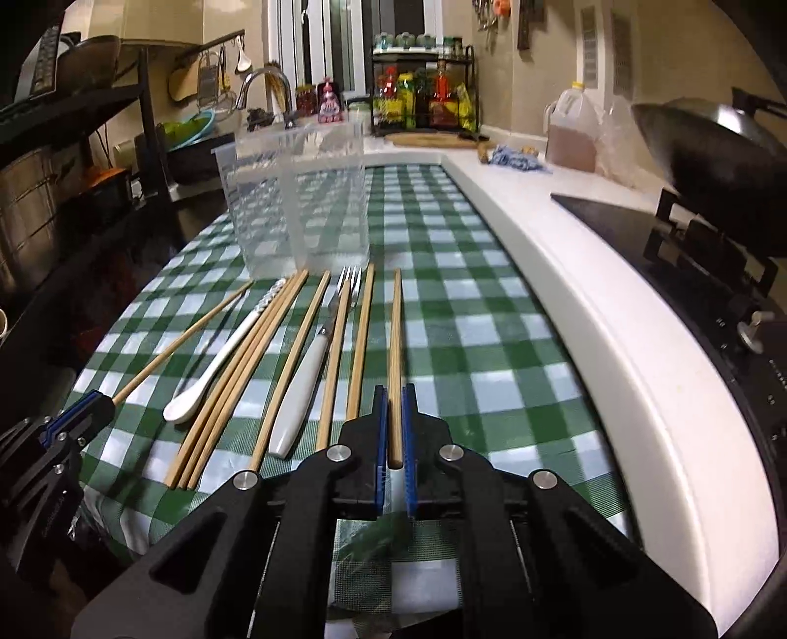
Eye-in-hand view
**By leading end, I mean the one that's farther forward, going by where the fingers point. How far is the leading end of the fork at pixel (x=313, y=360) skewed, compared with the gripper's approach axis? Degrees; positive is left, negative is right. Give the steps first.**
Ends: upper (x=355, y=264); lower (x=275, y=456)
Axis, lower to upper (right, down, forward): x=0.10, y=-0.60, z=0.80
Fingers: x=0.00, y=-0.25, z=0.97
Result: -6

